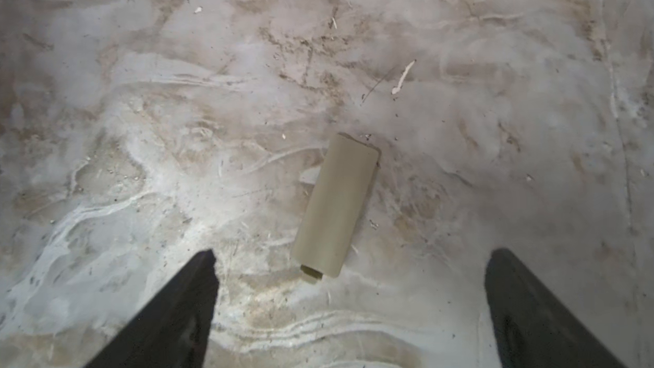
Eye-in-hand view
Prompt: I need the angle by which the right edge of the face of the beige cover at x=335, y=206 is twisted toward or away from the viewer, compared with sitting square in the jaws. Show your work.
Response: Normal (right, down, forward): x=-0.07, y=0.16, z=-0.98
Line between the fingertips: x=1.00, y=0.00, z=-0.06
Result: toward by 1 degree

